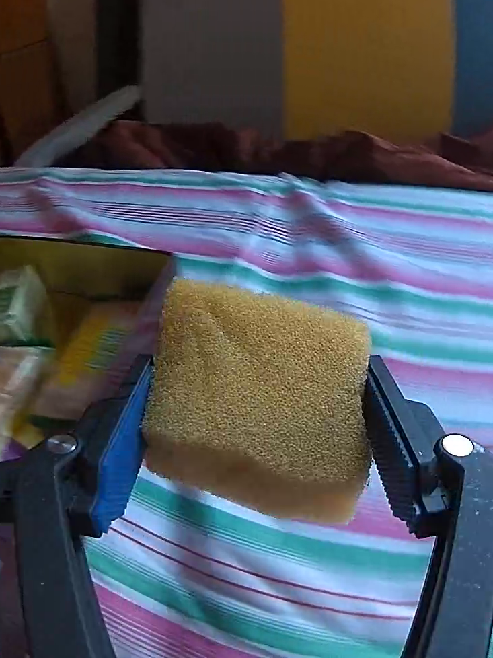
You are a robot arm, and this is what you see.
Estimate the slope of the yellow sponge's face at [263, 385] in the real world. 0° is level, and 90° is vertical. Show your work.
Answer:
Normal (right, down, forward): [0.00, -0.55, -0.84]
Up: [-0.07, -0.70, -0.71]
Result: 12 deg
